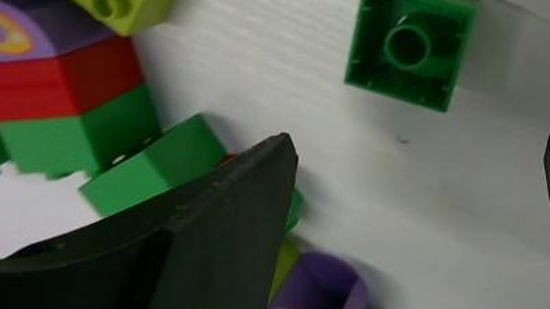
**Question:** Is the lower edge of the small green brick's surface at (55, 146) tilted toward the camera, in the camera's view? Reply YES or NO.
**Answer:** NO

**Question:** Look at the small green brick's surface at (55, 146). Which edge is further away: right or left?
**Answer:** left

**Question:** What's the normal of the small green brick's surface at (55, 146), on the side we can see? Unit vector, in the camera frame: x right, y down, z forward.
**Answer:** x=-0.40, y=0.45, z=-0.80

